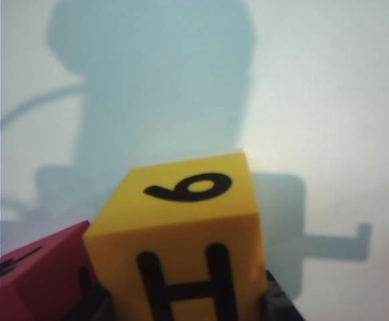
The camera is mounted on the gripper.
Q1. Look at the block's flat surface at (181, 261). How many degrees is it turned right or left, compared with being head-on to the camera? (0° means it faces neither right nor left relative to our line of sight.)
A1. 5 deg left

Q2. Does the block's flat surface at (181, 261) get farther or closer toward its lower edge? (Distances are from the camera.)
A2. farther

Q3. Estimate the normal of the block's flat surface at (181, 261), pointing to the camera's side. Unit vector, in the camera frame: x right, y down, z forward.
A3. x=-0.04, y=0.29, z=-0.96

